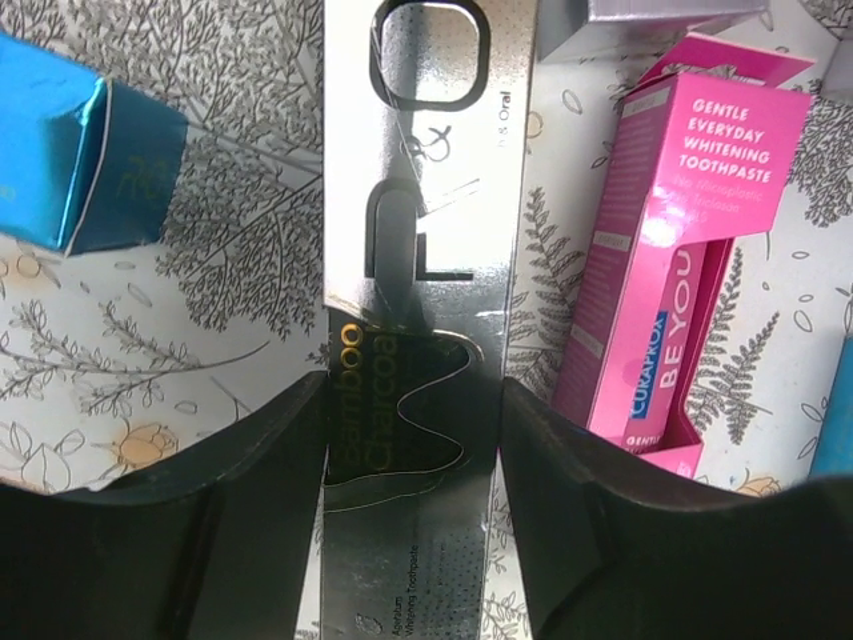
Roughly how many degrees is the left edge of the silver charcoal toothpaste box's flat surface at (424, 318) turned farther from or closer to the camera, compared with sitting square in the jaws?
0 deg.
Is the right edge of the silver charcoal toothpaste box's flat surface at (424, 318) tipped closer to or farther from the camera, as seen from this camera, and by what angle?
Farther from the camera by 1 deg.
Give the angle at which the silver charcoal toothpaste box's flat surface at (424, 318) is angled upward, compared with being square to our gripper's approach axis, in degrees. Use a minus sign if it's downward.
37
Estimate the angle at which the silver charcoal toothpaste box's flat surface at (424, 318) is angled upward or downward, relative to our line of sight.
Downward by 12 deg.
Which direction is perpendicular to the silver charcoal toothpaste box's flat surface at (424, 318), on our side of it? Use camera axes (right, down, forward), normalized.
x=0.01, y=0.21, z=-0.98
